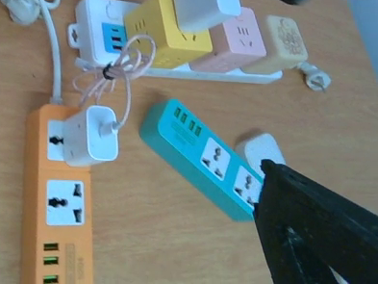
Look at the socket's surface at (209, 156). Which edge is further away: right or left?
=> The right edge
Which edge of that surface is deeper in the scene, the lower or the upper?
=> The upper edge
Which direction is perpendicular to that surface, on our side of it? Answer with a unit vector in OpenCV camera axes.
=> x=0.68, y=-0.19, z=-0.71
